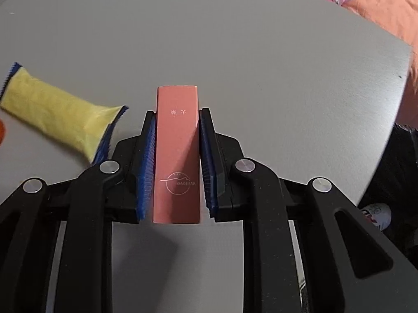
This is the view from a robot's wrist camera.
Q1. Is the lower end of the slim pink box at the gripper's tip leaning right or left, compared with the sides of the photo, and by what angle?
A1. 0°

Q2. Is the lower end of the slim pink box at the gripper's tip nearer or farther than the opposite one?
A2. Nearer

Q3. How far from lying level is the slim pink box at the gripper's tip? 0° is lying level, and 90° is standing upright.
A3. 2°

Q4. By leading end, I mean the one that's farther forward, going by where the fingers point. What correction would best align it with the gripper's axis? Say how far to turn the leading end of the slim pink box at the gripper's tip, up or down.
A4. Turn it down by 41°

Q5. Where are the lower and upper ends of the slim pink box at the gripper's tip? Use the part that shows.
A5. (175, 224) and (176, 85)

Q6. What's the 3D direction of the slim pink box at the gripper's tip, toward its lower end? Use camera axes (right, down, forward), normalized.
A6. (0.04, 0.98, -0.20)

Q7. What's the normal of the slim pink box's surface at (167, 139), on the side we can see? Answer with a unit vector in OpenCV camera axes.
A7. (0.06, -0.17, -0.98)

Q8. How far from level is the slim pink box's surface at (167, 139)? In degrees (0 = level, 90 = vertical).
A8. 10°

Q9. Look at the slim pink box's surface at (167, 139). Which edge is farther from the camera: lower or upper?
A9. The upper edge

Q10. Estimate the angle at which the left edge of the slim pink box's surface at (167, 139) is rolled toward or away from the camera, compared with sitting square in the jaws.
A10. Away from the camera by 3°

